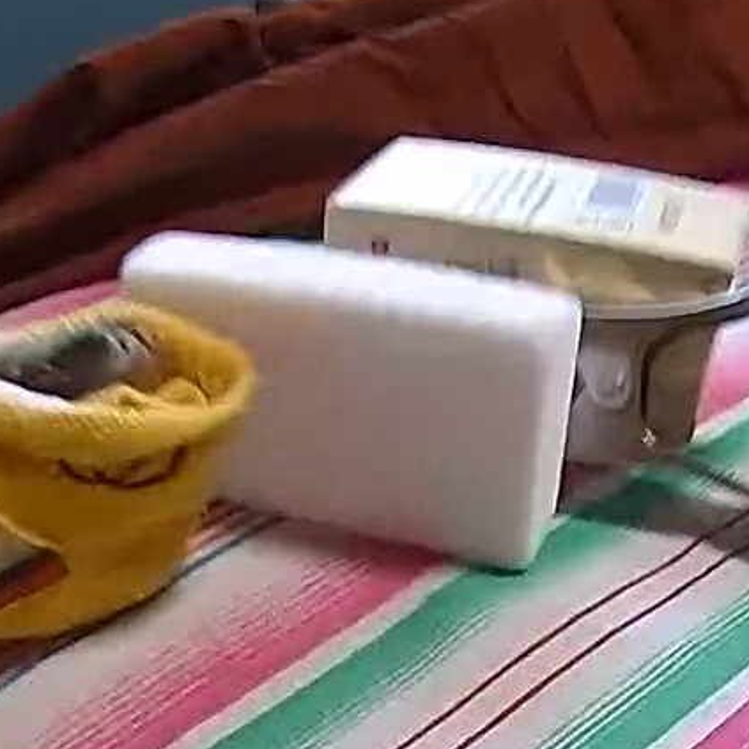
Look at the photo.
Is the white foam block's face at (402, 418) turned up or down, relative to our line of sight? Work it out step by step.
Normal (right, down, forward): [-0.37, 0.40, -0.84]
Result: down
